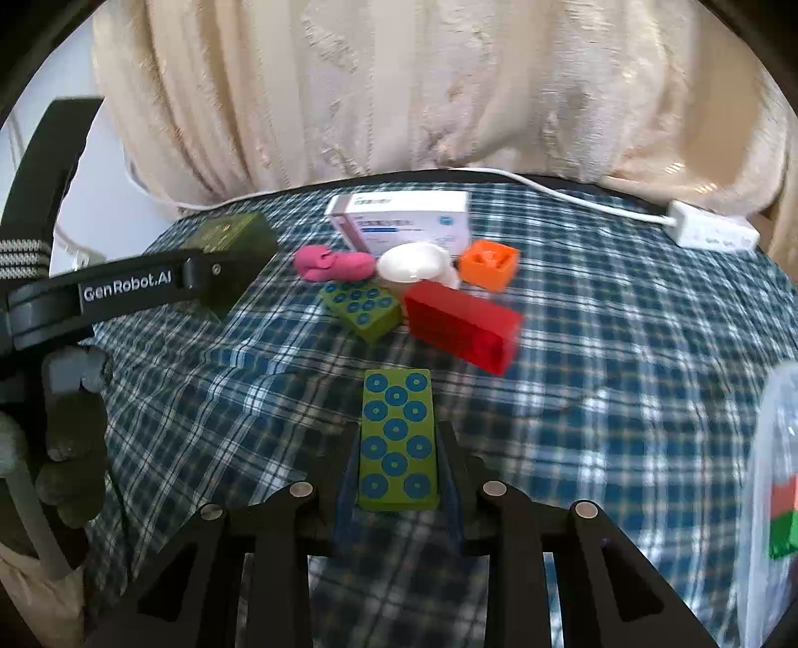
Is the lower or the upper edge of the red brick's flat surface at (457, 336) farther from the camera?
the lower edge
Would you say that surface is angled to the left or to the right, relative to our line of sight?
to the left
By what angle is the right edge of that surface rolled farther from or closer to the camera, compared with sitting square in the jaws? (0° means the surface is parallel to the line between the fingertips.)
38 degrees closer to the camera
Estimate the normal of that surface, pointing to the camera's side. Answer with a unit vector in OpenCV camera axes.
[-0.62, 0.59, -0.51]
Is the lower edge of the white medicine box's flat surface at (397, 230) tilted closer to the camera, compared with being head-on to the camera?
no
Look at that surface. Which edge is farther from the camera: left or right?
the left edge
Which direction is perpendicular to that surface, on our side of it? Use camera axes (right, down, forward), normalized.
[-0.23, 0.91, -0.35]
